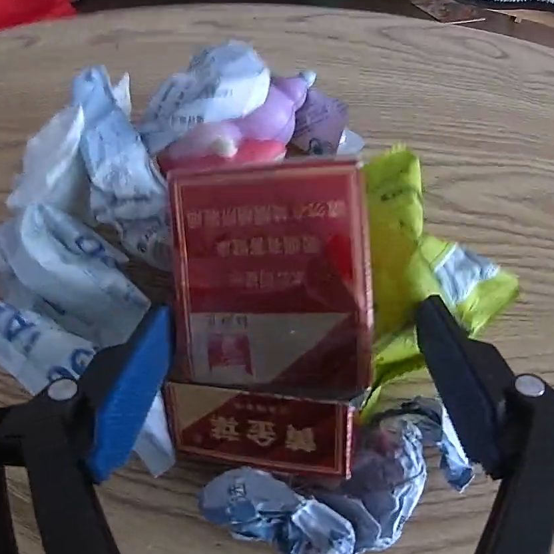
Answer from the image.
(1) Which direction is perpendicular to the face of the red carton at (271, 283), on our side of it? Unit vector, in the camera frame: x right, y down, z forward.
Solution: (-0.26, 0.07, -0.96)
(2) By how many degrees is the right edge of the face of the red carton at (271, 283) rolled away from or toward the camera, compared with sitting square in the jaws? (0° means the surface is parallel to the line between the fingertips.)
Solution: 12° toward
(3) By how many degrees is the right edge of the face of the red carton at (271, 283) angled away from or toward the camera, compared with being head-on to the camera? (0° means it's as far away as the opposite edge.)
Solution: 16° toward
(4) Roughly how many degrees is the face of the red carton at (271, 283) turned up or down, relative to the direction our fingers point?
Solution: 21° up
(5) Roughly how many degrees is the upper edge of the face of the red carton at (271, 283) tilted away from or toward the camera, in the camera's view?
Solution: 5° toward
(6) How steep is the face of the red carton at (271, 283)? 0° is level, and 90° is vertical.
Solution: 35°
